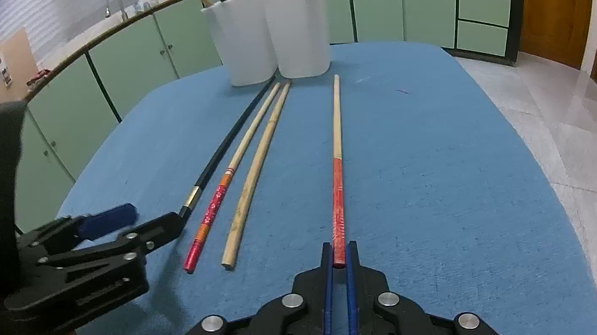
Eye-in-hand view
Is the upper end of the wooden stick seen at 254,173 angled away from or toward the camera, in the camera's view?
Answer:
Away from the camera.
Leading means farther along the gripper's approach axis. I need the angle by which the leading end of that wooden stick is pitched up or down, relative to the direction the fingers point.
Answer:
32 deg up.
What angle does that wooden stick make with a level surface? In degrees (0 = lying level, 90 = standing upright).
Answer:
0 deg.
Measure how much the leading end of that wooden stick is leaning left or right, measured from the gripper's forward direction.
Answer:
1 deg right.
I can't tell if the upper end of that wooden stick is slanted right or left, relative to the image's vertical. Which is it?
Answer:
Right.
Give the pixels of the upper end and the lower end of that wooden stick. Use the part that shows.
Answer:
289,80 and 226,268
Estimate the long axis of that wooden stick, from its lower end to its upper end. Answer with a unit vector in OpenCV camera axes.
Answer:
[0.12, -0.68, 0.72]
